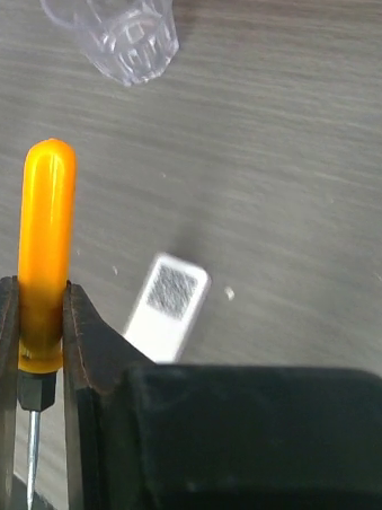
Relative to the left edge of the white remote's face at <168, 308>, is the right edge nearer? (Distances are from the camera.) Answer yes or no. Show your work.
Normal (right, down, forward): (-0.17, -0.15, -0.97)
Result: yes
